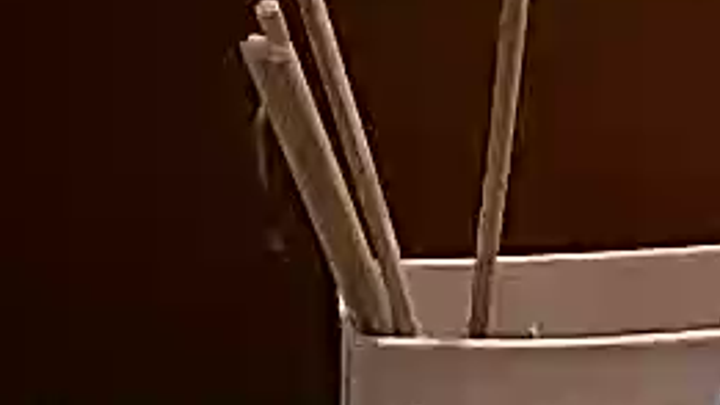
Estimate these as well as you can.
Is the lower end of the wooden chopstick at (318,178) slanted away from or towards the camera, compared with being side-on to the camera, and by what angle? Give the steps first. Ends: lower (384,342); upper (251,14)
Axis, upper to lower (right, down, forward): x=0.29, y=0.74, z=0.60
Result: 36 degrees away from the camera
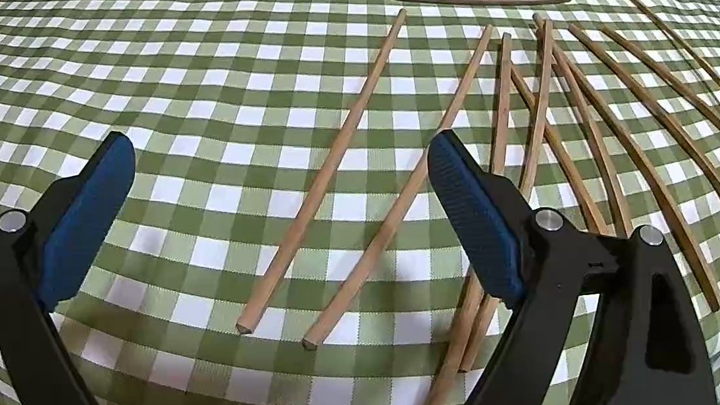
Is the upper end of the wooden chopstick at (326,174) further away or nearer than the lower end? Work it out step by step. Ends: upper (402,8); lower (237,331)
Axis, lower to upper (right, down, forward): x=0.32, y=-0.80, z=0.51
Result: Further away
